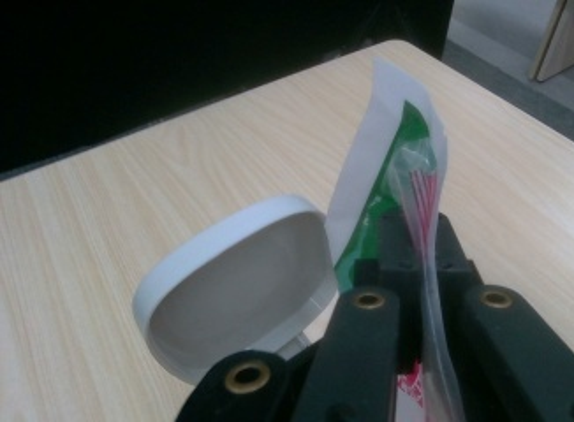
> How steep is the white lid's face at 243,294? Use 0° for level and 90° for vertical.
90 deg
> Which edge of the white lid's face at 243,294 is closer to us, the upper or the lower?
the upper edge
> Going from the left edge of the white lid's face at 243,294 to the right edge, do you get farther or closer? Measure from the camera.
farther
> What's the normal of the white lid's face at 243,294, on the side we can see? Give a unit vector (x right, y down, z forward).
x=0.57, y=0.58, z=-0.58
